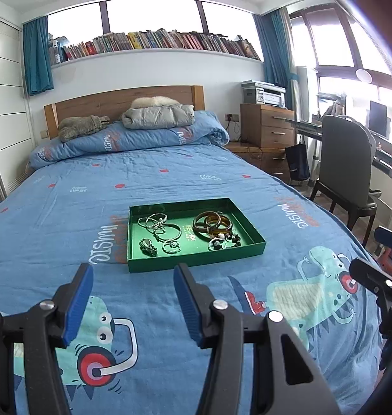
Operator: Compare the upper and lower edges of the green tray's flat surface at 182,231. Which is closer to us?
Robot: The lower edge.
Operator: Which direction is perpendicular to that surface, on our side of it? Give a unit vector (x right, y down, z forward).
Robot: [0.05, -0.87, -0.49]
